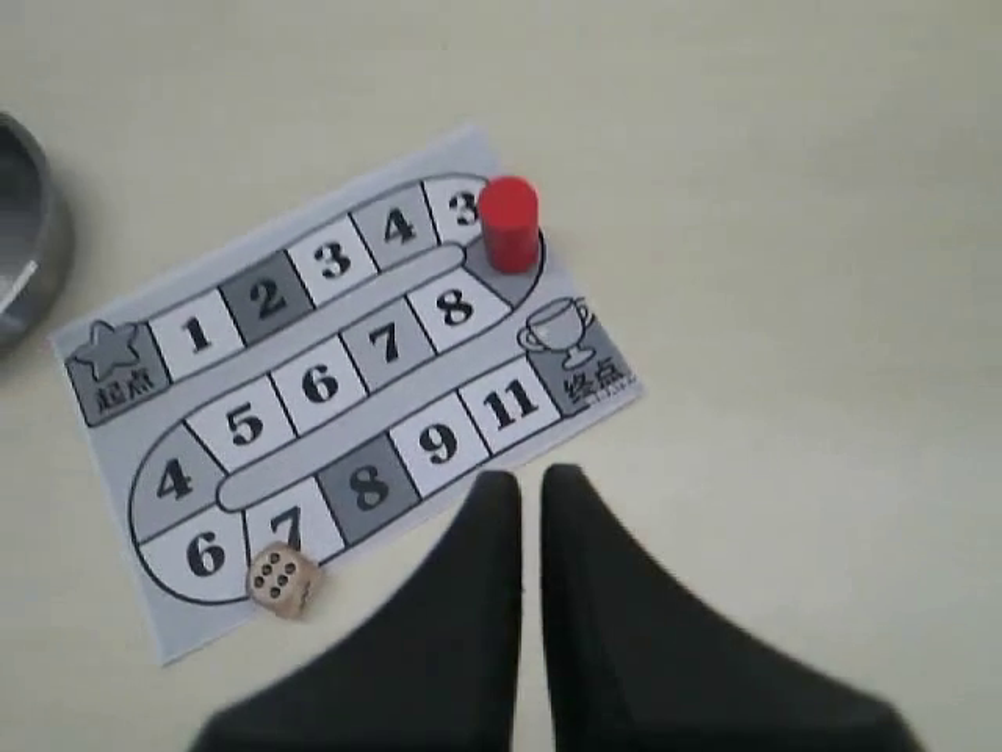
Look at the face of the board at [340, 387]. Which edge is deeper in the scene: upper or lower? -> Upper
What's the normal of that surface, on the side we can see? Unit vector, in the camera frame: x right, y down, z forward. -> (-0.05, -0.30, -0.95)
